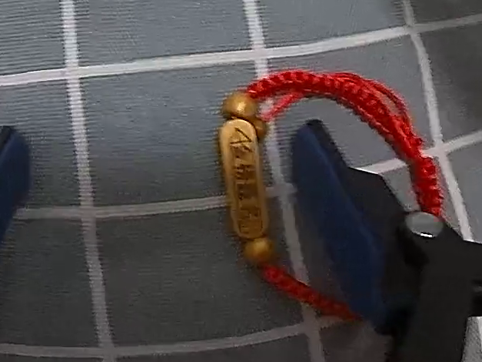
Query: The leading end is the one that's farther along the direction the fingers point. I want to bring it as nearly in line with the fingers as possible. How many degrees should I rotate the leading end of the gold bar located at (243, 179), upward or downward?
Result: Turn it 56° down.
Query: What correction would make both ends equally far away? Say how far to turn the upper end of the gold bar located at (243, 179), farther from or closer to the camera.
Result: Turn it 2° farther from the camera.
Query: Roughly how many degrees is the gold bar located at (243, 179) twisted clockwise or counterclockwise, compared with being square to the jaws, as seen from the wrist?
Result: 10° CCW.
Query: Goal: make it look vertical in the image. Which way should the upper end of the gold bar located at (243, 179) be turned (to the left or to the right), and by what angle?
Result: Turn it 9° right.
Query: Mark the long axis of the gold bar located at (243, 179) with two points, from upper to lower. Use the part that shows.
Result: (233, 118) and (252, 239)
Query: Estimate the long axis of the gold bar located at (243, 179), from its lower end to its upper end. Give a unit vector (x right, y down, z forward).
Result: [-0.16, -0.99, -0.04]
